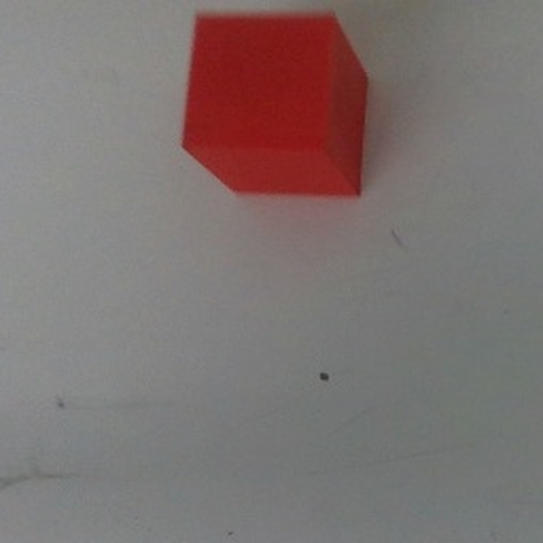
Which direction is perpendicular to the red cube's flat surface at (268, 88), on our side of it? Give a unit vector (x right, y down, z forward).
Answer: (-0.30, -0.27, -0.92)
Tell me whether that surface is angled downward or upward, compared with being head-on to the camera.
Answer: Upward
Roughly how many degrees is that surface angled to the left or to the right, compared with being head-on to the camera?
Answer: 19° to the left
